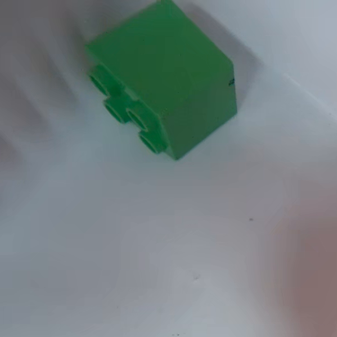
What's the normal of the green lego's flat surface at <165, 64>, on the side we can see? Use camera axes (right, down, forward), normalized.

x=-0.13, y=-0.43, z=-0.89

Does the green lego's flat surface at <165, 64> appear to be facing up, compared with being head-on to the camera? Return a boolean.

True

